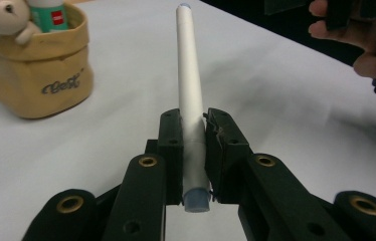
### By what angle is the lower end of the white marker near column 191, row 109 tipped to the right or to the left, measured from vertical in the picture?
4 deg right

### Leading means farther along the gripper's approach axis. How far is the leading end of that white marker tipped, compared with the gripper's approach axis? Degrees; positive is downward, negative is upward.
-43

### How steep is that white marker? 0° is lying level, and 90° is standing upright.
14 deg

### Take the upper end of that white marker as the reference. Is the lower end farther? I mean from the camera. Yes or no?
No

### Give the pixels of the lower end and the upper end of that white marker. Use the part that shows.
column 197, row 212 and column 184, row 3

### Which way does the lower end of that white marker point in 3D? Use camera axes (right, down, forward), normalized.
[0.05, 0.87, -0.49]

